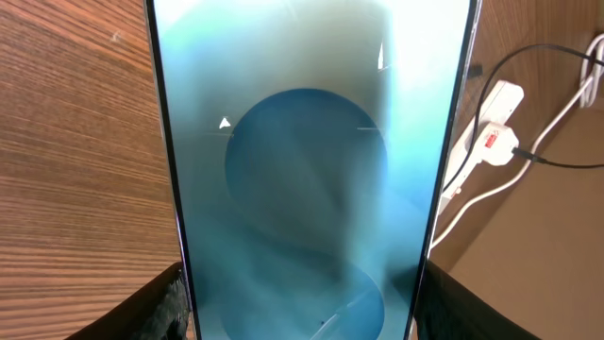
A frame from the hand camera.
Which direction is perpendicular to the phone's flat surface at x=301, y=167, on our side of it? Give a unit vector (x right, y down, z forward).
[-0.01, 0.35, -0.94]
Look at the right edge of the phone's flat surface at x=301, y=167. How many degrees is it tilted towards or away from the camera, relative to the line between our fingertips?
0°
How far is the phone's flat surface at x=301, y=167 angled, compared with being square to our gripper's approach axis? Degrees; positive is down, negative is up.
-6
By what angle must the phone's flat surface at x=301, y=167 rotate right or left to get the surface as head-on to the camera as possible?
0°
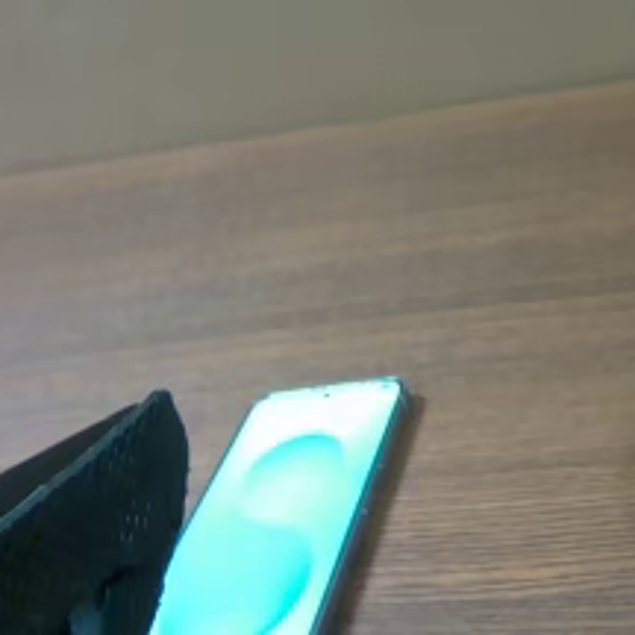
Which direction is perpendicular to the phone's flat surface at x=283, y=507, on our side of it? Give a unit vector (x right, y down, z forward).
[-0.38, -0.77, -0.51]
